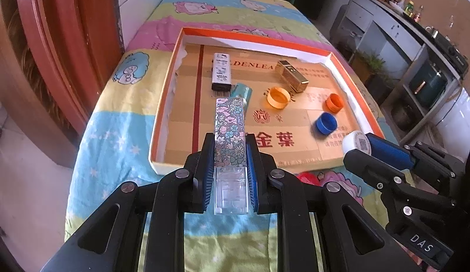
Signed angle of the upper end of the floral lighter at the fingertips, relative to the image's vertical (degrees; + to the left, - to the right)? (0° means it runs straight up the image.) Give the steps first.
Ends: upper (228, 97); lower (233, 214)
Result: 2
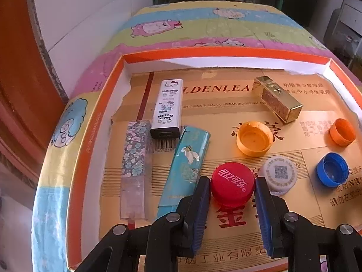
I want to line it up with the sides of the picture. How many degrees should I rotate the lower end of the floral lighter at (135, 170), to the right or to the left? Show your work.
Ends: lower (133, 221); upper (142, 119)
Result: Turn it 5° right
